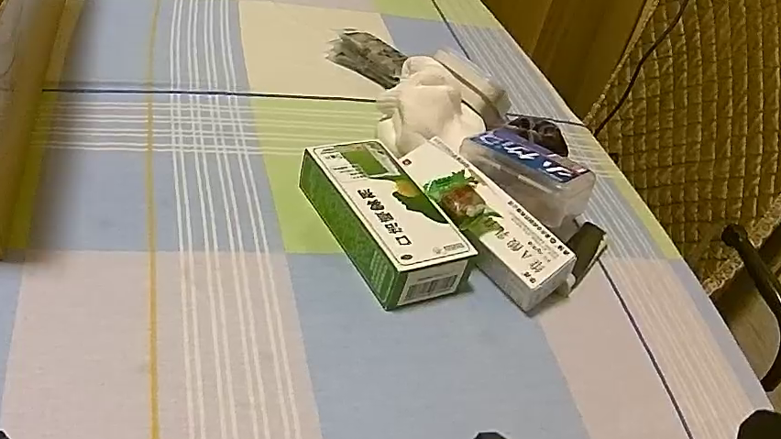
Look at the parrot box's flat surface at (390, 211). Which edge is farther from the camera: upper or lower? Upper
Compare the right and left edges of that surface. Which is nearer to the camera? Left
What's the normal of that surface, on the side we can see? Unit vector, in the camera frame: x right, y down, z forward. (0.25, -0.75, -0.61)
